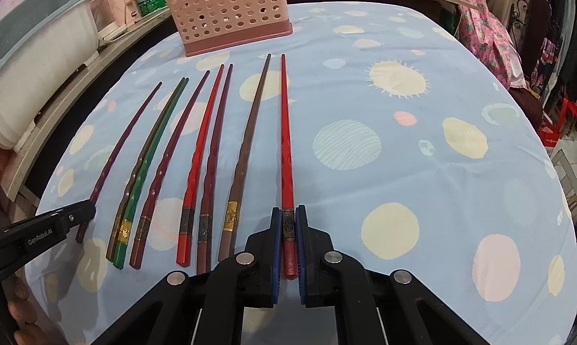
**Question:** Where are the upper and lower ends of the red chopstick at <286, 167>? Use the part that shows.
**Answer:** <283, 54> and <290, 279>

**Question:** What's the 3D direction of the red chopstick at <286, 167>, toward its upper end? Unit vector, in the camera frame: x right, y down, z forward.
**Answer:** x=-0.03, y=-0.81, z=0.58

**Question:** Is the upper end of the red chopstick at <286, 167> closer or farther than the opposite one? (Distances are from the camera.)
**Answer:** Farther

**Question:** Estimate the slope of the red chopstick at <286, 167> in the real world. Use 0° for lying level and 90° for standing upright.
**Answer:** 1 degree

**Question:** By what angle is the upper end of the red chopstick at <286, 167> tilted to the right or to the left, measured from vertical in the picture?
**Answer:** 2 degrees left

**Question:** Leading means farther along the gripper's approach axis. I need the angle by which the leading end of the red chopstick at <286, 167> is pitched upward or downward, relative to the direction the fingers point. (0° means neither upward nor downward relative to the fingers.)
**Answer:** 36 degrees up

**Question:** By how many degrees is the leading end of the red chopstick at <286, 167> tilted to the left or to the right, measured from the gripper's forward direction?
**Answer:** 3 degrees left

